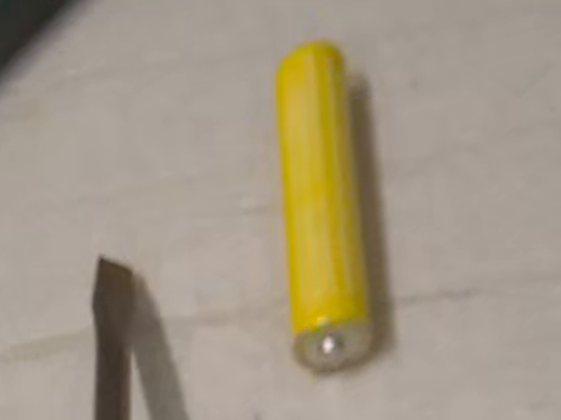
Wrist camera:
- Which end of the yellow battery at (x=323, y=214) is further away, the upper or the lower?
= the upper end
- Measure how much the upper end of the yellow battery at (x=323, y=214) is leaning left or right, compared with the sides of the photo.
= left by 5 degrees
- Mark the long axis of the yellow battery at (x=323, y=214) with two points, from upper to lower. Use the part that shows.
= (x=309, y=44) and (x=335, y=370)
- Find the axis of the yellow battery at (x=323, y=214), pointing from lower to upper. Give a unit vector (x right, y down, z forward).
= (-0.09, -0.75, 0.65)
